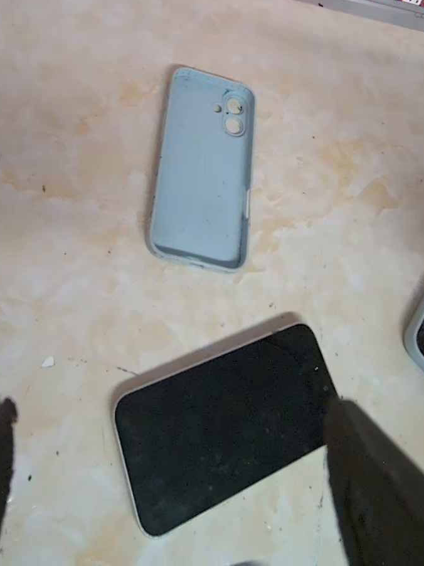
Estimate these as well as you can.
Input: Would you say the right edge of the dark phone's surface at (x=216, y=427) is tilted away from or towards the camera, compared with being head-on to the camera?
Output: Away from the camera
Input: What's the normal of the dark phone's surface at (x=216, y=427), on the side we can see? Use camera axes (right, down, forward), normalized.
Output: x=0.37, y=-0.17, z=-0.91
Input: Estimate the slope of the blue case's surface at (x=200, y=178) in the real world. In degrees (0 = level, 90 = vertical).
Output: 0°
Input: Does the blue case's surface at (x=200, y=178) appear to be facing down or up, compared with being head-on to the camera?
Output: Up
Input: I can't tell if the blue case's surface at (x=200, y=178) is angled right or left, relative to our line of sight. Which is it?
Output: Right
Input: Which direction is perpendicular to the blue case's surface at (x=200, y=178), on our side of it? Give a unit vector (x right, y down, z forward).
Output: x=0.39, y=-0.17, z=-0.91
